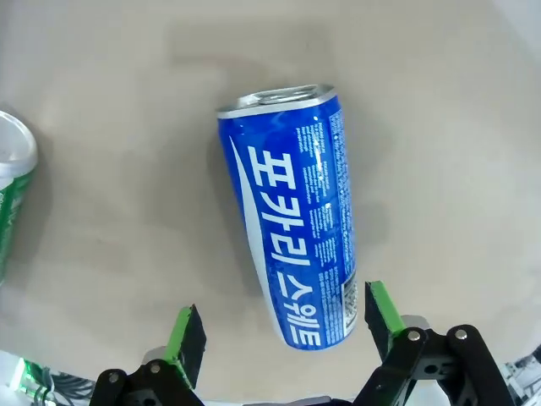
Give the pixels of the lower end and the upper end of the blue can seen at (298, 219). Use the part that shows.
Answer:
(323, 348) and (270, 89)
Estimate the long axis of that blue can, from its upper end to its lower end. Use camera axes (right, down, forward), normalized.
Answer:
x=0.22, y=0.88, z=0.41
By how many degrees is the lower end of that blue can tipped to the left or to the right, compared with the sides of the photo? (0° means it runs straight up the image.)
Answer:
to the right by 12°
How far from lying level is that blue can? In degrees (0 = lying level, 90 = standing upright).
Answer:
1°
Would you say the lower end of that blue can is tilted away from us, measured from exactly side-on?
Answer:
yes
